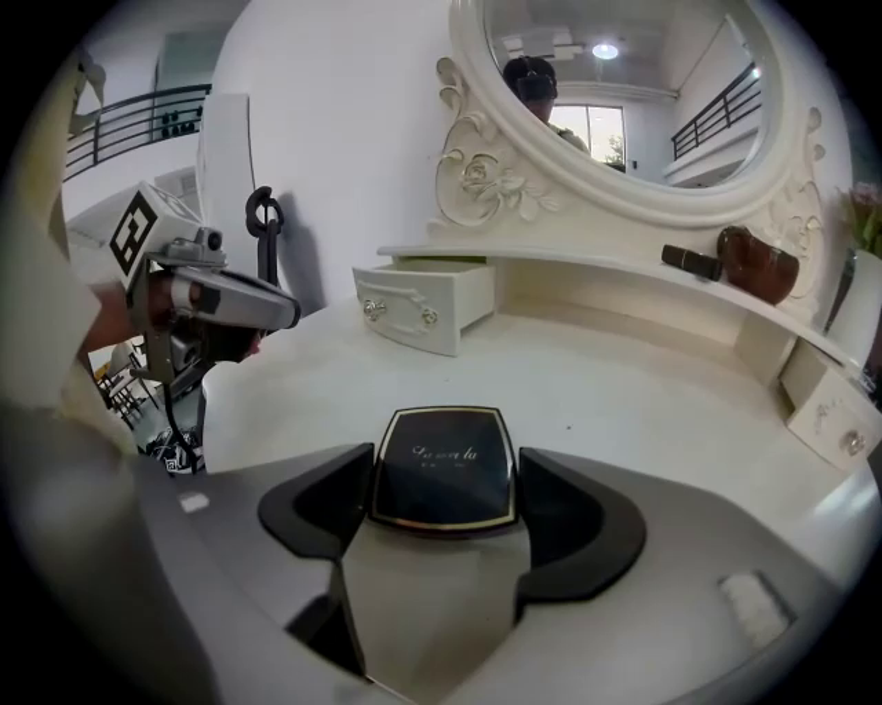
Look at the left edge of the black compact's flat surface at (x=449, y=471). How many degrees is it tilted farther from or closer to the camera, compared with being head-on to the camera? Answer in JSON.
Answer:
{"direction": "farther", "degrees": 4}
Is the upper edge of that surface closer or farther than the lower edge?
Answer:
farther
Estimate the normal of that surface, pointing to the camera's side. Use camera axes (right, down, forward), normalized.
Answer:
x=-0.09, y=-0.81, z=-0.58
